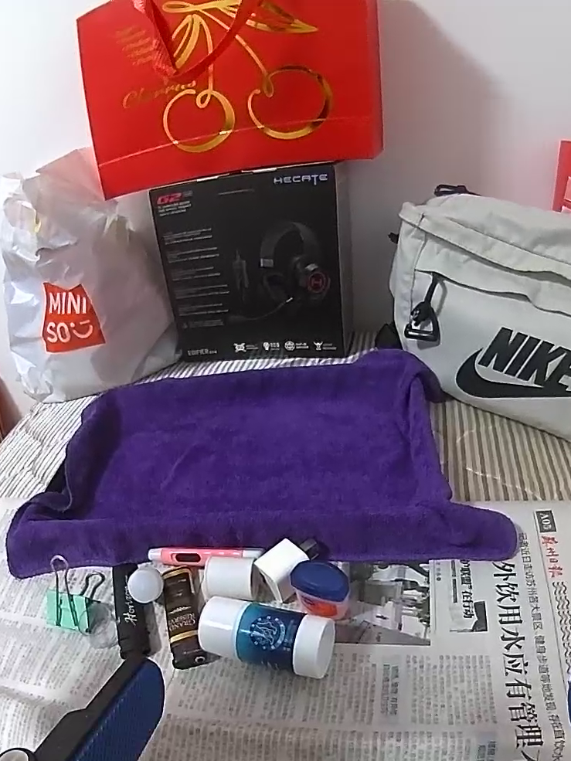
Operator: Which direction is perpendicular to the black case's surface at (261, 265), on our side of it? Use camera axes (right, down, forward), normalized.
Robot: [-0.22, 0.51, -0.83]
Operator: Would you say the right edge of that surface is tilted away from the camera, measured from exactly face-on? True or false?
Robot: False.
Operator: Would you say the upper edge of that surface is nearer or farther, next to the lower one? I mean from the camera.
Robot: Nearer.
